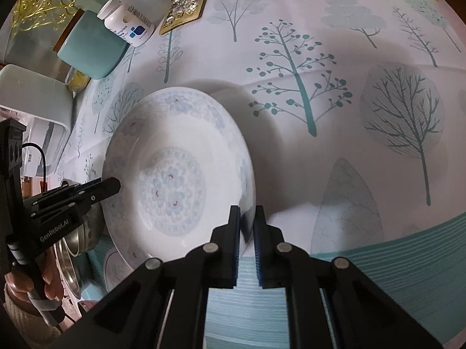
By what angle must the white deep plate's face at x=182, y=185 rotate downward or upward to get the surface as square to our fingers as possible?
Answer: turn it 19° downward
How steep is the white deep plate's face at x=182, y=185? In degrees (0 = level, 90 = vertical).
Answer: 2°
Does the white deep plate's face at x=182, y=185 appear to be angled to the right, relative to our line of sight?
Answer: no
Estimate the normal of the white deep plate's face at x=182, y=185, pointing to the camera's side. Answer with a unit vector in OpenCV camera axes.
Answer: (-0.38, -0.01, -0.92)
